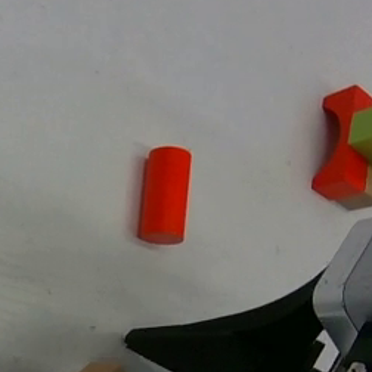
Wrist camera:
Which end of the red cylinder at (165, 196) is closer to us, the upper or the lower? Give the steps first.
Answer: Ends: lower (162, 243); upper (168, 147)
Axis, upper to lower (right, down, forward): x=-0.02, y=0.93, z=-0.37
Result: lower
